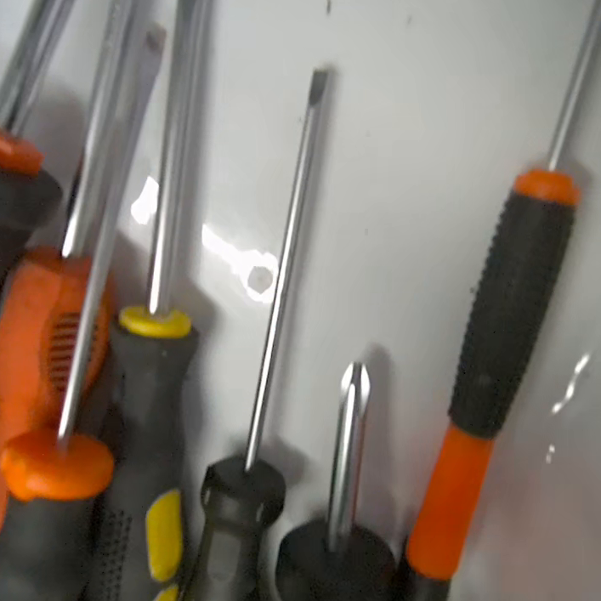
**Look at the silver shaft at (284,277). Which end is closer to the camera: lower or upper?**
The upper end.

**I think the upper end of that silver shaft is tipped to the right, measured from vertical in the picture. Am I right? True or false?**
True.

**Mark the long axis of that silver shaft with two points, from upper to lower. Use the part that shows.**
(323,67) and (247,471)

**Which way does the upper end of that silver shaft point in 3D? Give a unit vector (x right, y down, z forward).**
[0.20, -0.95, -0.23]

